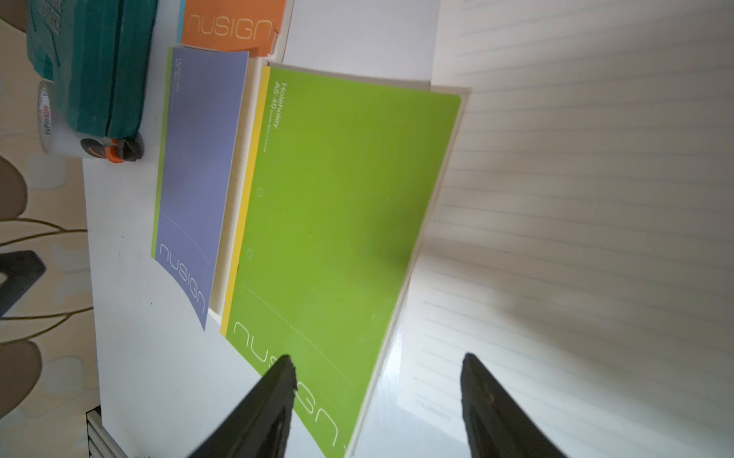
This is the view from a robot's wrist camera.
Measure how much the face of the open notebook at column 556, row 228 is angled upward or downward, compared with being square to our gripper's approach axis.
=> 23 degrees upward
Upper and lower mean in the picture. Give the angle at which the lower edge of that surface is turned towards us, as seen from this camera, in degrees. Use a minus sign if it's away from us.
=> -3
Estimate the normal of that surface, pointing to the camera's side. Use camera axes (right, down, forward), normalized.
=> (-0.49, 0.06, -0.87)
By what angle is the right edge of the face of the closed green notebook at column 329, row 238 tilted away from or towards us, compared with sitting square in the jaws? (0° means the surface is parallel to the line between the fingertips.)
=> 29 degrees towards us
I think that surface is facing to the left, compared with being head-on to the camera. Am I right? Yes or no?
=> Yes
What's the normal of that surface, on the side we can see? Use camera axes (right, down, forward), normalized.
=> (-0.49, 0.06, -0.87)
